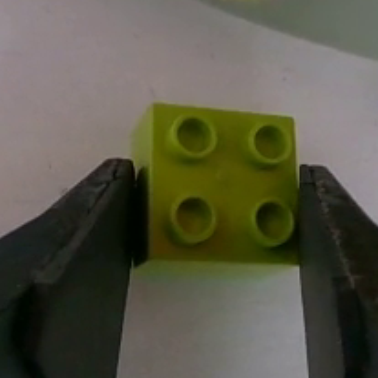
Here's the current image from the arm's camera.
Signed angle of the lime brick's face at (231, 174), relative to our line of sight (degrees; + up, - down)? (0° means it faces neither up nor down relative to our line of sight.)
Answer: 16
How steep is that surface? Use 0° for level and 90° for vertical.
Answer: 7°
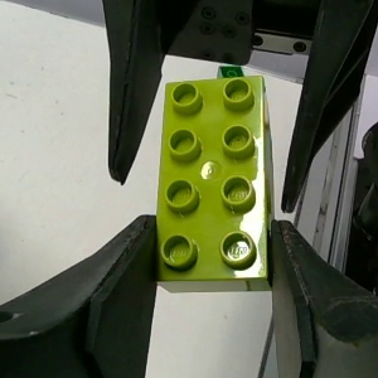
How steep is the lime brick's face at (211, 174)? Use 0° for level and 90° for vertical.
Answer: 23°
